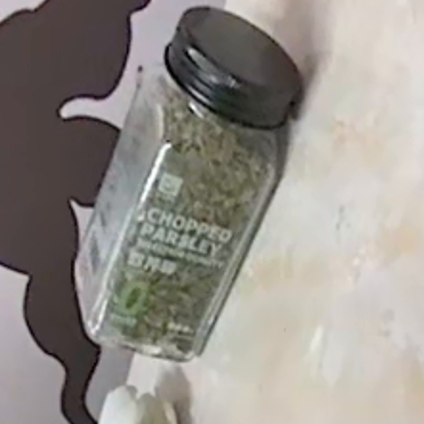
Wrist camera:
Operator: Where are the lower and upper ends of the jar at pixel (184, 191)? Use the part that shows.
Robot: (125, 352) and (246, 21)
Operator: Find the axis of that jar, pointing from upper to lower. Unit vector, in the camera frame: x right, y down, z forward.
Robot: [-0.37, 0.84, 0.41]
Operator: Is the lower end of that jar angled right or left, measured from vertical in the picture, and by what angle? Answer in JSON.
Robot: {"direction": "left", "degrees": 20}
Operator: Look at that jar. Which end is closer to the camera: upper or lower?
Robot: Upper
